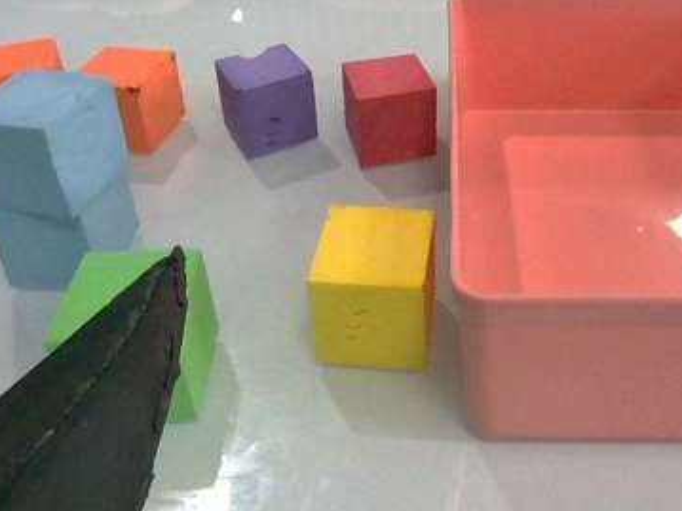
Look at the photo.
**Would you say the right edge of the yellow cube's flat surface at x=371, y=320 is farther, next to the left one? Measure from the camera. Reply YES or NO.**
NO

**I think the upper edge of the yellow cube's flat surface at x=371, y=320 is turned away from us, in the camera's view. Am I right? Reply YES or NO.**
NO

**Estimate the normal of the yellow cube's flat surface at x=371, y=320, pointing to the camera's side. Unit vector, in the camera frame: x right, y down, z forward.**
x=-0.18, y=0.69, z=-0.71

